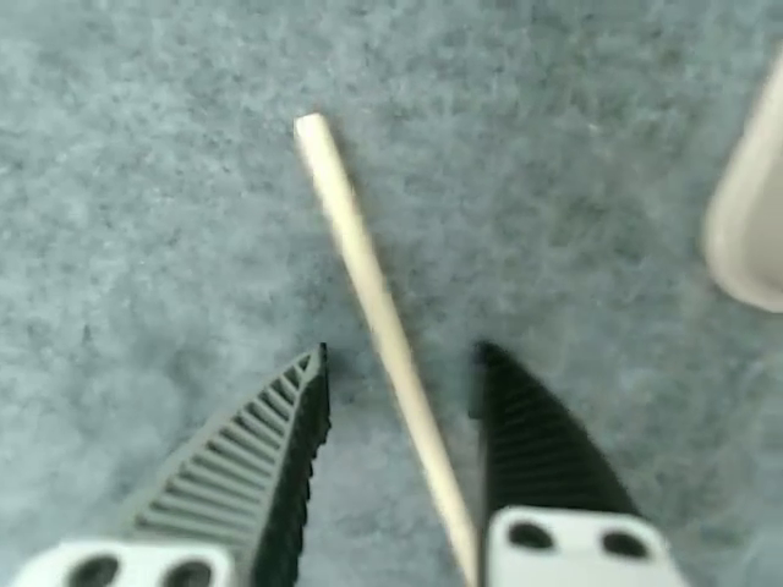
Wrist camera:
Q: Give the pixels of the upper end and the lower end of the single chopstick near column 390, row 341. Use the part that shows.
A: column 306, row 114 and column 480, row 585
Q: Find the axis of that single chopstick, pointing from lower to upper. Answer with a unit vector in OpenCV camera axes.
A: [-0.33, -0.92, -0.18]
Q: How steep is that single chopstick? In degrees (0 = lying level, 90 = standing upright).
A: 0°
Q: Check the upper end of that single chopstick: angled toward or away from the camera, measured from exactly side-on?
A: toward the camera
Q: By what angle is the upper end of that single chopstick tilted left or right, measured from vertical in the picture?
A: 20° left
